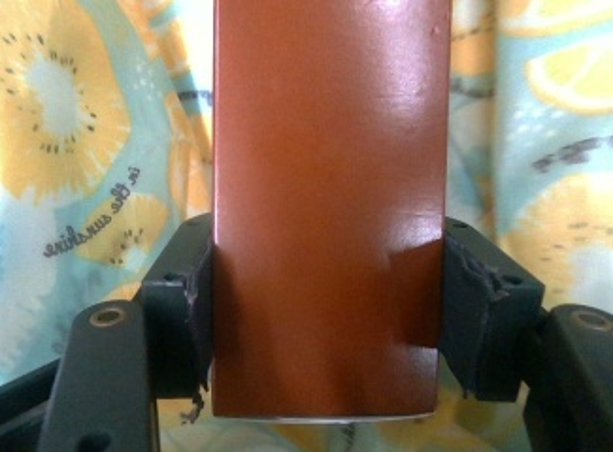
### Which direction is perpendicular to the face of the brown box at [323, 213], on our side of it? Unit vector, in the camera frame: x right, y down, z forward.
[0.06, 0.04, -1.00]

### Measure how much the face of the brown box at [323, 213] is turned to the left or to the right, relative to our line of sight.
right by 6°

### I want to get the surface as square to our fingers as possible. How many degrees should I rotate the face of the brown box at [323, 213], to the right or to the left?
turn it right by 1°

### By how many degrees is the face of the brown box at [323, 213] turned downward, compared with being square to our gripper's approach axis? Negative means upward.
-16

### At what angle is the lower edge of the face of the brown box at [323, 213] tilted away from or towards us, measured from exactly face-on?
0°

